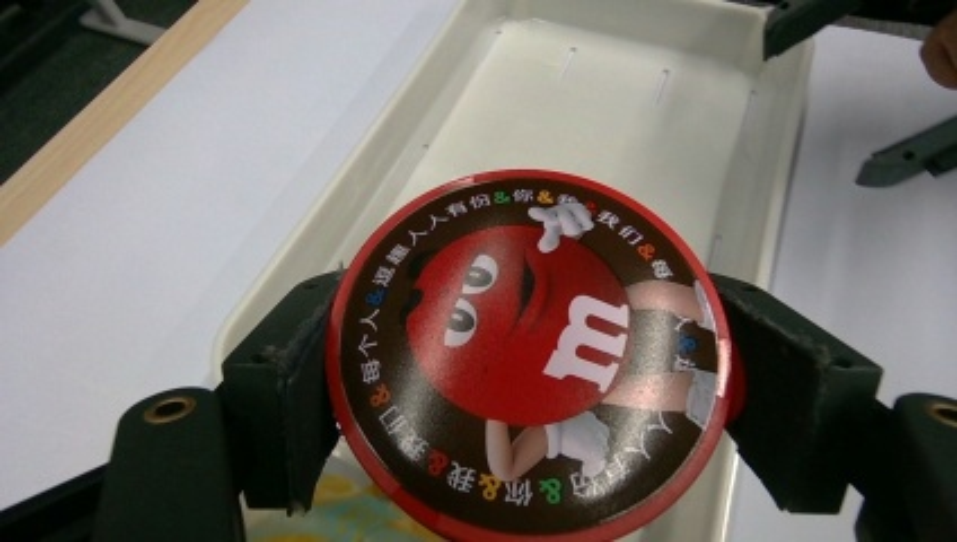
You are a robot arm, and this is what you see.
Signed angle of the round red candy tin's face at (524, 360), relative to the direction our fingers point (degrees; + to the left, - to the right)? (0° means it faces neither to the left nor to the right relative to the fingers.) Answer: 1
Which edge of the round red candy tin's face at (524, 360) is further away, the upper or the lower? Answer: upper
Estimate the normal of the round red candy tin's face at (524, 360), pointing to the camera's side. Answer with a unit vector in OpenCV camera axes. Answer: [-0.01, -0.41, -0.91]
